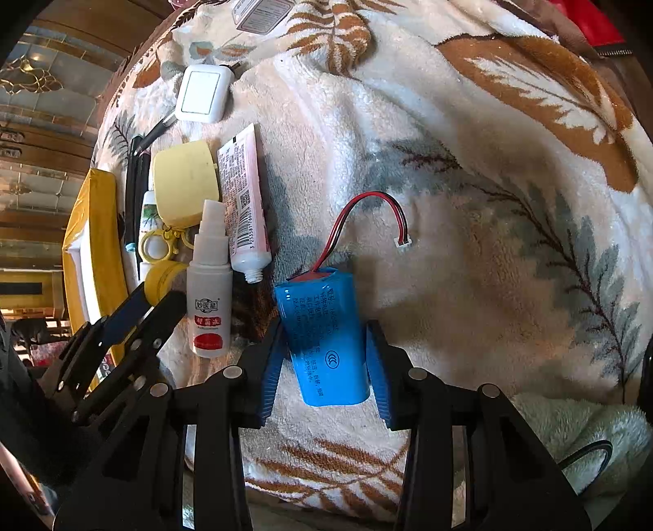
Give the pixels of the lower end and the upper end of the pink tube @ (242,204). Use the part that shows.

(254,283) and (235,125)

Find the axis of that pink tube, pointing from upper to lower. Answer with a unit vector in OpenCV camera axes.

(0.25, 0.94, -0.24)

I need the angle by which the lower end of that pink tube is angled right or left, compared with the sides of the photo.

right by 7°

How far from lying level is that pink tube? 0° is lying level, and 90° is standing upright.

8°

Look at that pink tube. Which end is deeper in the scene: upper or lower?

the upper end

